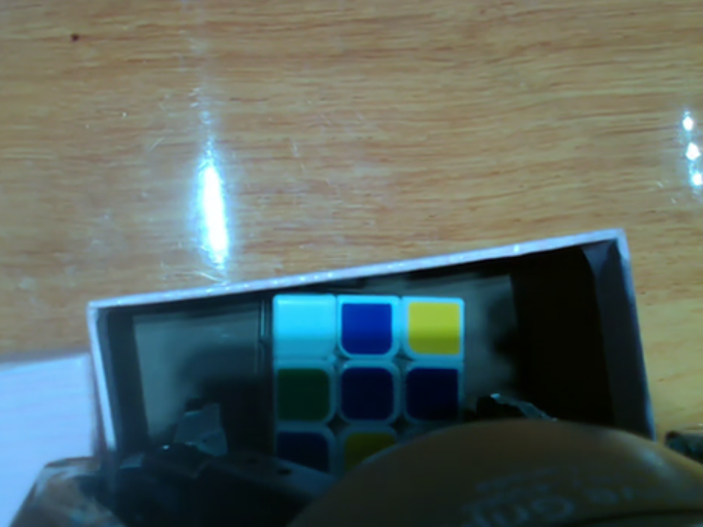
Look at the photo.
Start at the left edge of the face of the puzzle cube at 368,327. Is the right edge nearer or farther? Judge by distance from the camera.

Farther

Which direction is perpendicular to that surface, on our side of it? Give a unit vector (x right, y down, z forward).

(0.19, 0.00, -0.98)

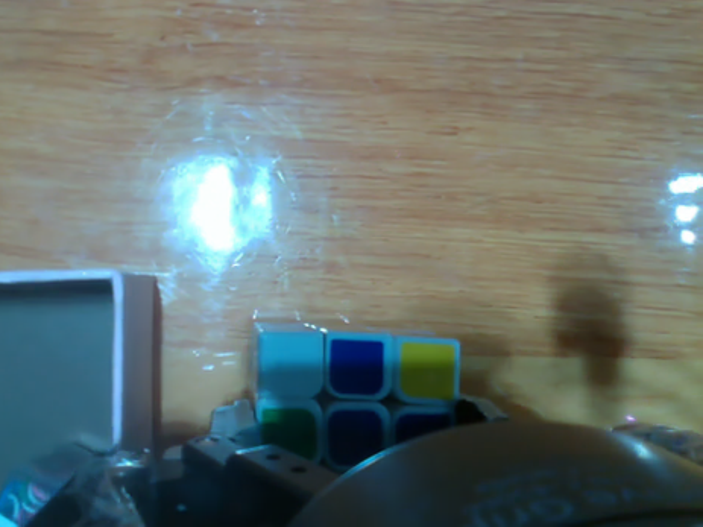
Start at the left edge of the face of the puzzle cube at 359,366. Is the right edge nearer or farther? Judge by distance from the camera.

Farther

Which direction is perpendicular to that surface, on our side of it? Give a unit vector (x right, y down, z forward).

(0.18, -0.15, -0.97)

